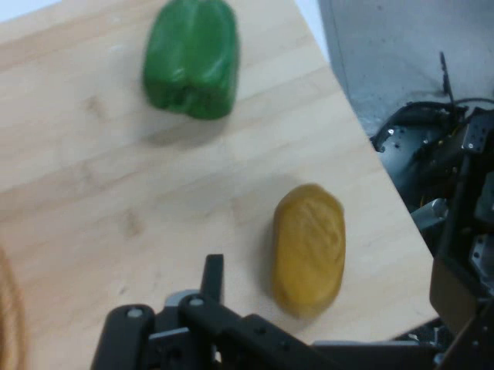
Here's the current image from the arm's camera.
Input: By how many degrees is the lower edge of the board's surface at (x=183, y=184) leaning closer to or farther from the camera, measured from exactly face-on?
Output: closer by 13°
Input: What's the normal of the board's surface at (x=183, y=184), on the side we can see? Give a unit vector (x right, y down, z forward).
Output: (0.06, -0.23, -0.97)
